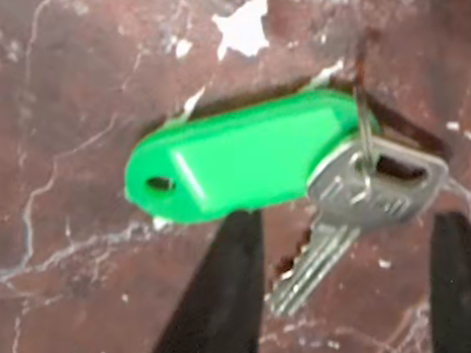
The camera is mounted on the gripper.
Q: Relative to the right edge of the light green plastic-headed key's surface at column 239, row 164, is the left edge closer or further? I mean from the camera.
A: Further.
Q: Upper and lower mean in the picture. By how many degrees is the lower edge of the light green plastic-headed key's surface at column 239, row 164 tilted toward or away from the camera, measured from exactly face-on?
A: Away from the camera by 44°.
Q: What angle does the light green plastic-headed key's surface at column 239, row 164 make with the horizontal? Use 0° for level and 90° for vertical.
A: 3°.
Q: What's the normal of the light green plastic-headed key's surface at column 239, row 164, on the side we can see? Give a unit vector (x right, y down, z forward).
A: (-0.14, 0.70, -0.70)
